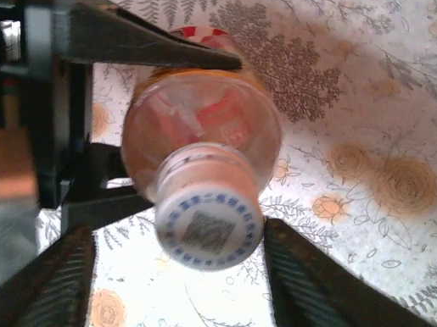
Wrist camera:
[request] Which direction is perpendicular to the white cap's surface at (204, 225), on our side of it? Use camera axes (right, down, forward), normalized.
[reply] [0.14, 0.49, -0.86]
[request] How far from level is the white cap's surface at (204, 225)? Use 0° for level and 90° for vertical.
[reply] 41 deg
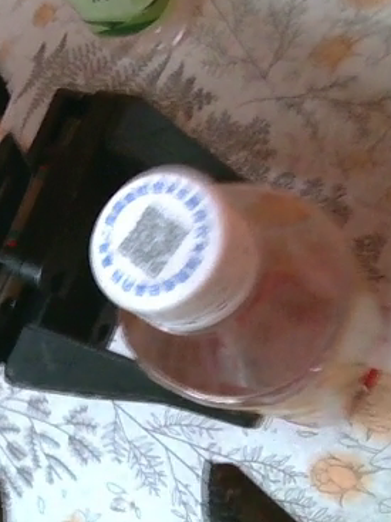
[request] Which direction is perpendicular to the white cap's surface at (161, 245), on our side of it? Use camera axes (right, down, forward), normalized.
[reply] [-0.29, -0.25, -0.92]
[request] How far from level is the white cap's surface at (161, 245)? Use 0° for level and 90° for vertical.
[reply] 4 deg
